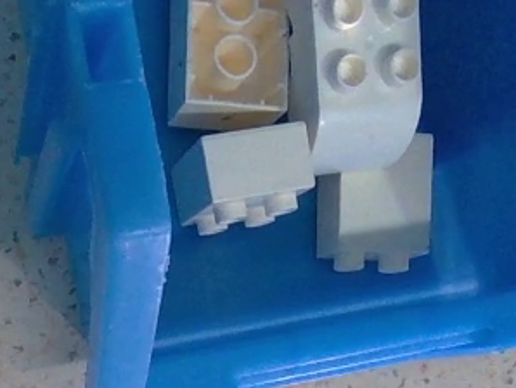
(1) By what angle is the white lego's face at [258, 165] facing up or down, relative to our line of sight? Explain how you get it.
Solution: Normal (right, down, forward): [0.38, -0.22, -0.90]
Result: 16° up
